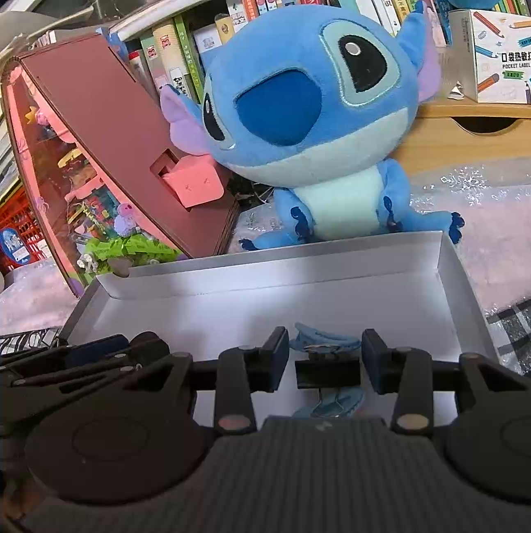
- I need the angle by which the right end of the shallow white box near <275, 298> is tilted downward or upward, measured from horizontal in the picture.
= 4 degrees up
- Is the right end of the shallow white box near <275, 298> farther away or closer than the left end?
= closer
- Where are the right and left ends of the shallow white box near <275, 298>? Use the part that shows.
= <493, 276> and <59, 308>
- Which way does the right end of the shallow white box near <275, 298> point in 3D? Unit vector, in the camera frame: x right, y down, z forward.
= (0.94, -0.10, -0.34)
